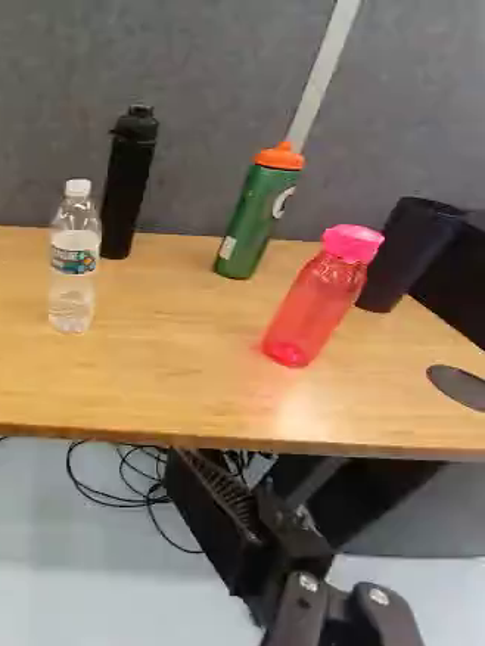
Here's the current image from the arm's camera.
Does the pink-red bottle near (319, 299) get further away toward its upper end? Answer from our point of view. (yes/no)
no
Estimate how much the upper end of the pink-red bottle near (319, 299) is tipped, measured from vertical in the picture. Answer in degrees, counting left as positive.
-31
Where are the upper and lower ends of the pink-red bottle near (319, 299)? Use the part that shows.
(362, 226) and (281, 363)
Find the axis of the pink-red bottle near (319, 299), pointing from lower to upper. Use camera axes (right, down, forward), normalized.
(0.33, -0.83, -0.45)
